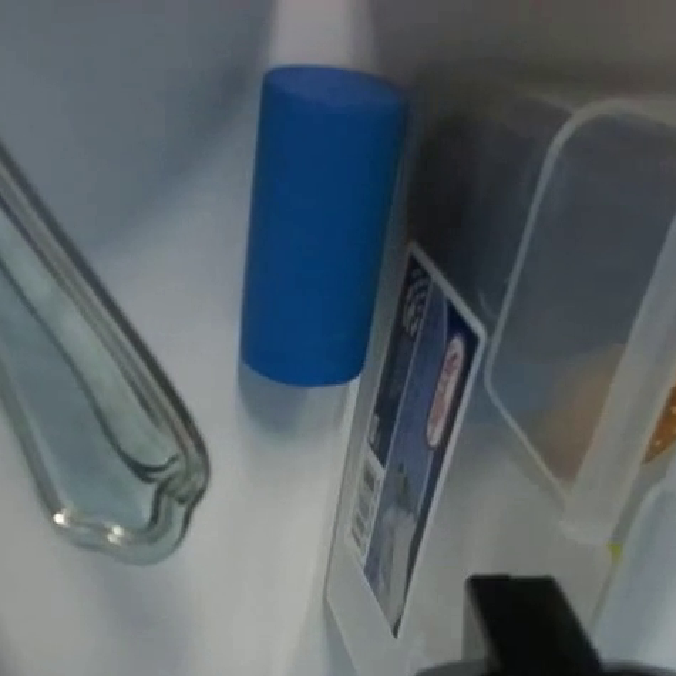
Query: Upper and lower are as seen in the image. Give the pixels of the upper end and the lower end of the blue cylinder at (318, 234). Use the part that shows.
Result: (335, 67) and (303, 388)
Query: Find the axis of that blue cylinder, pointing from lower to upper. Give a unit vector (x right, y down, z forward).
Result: (0.11, -0.88, -0.46)
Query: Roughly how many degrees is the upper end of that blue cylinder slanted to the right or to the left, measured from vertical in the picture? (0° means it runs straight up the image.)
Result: right by 6 degrees
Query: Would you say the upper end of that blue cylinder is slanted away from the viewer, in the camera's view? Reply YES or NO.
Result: NO
